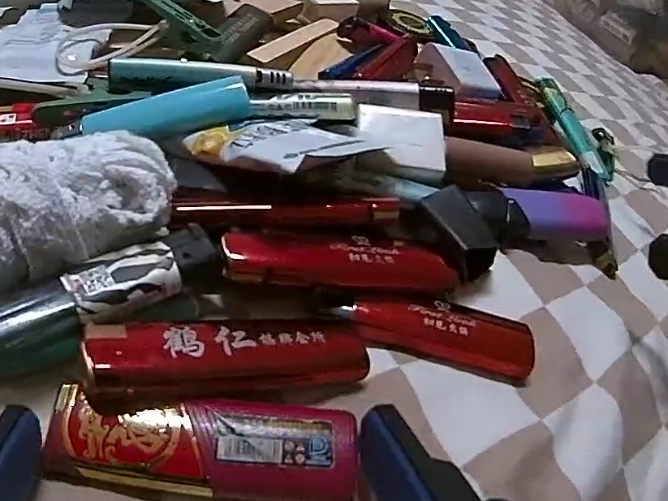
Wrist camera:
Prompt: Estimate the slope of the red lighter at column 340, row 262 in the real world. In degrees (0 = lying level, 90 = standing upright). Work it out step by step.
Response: Ends: right column 459, row 274; left column 220, row 252
Axis, left to right (right, down, forward): [0.93, 0.09, 0.35]
Up: [0.31, -0.65, -0.70]
Result: 1 degree

